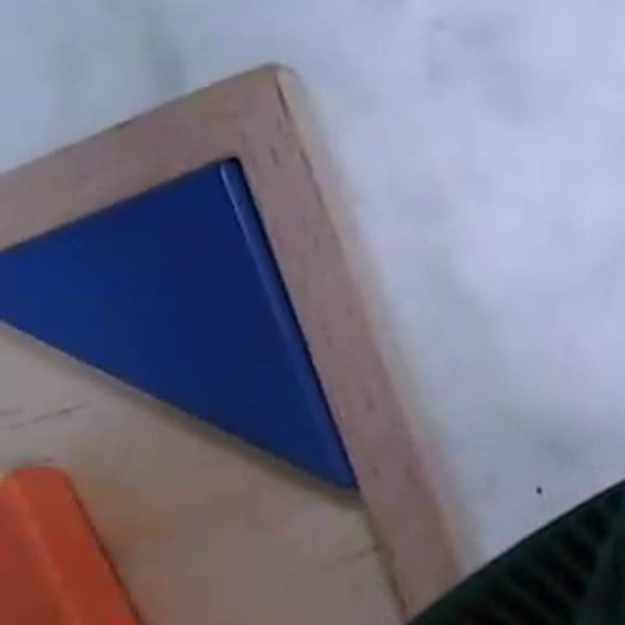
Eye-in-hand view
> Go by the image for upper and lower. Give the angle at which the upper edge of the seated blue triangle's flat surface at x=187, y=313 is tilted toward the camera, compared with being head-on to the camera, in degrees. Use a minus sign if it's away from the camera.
3
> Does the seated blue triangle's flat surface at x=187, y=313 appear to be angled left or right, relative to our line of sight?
Left.
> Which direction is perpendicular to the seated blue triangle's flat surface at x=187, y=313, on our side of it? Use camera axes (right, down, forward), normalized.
(-0.46, 0.04, -0.88)
